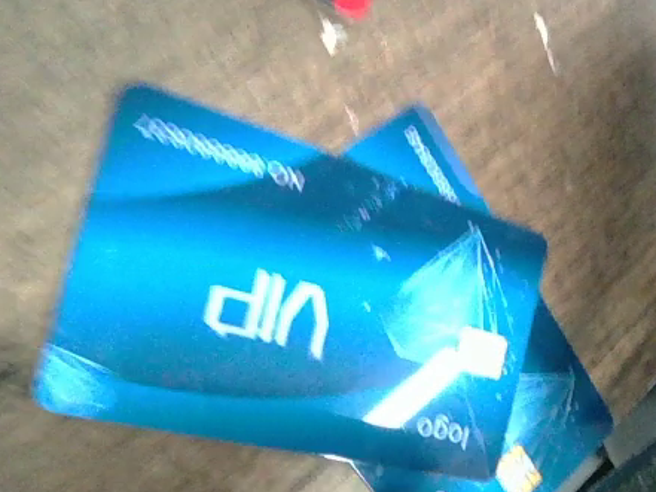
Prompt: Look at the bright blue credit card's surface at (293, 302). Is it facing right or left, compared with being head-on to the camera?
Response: right

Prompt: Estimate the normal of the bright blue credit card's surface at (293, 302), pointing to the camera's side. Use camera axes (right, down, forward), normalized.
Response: (0.28, -0.11, -0.95)

